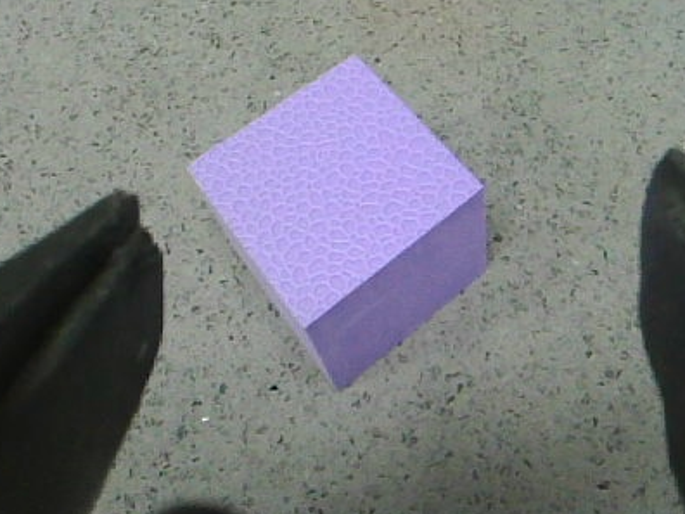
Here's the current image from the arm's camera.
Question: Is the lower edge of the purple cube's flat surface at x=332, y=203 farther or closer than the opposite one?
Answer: Closer.

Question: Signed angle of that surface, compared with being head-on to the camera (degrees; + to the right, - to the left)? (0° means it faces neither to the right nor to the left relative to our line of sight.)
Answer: -9

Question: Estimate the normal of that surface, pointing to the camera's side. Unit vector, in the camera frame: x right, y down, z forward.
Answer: x=-0.14, y=-0.38, z=-0.91

